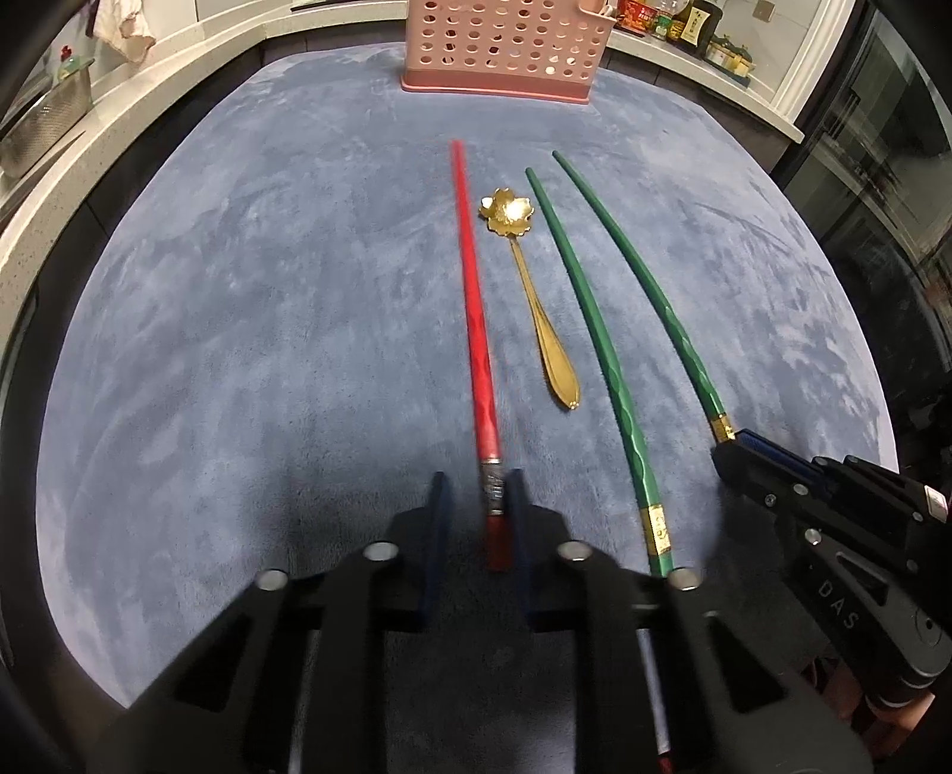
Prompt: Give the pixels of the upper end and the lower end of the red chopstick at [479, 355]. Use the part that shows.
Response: [456, 140] and [500, 570]

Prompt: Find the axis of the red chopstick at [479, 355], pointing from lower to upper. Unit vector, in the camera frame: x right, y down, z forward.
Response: (-0.09, -0.92, 0.37)

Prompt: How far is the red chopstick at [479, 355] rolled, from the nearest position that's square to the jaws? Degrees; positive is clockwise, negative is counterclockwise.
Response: -7

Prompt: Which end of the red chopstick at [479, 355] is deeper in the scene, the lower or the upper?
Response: the upper end

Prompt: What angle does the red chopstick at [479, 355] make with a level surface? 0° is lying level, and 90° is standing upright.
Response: 0°

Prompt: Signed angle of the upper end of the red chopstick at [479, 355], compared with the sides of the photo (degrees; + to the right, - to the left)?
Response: -6

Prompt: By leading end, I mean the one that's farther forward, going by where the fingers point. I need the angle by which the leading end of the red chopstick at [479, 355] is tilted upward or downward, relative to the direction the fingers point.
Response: 53° upward

